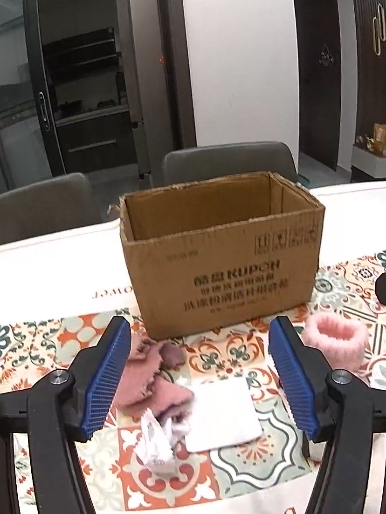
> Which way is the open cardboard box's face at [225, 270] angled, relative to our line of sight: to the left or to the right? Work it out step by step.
Normal (right, down, forward): (0.20, 0.54, -0.82)
Result: to the right
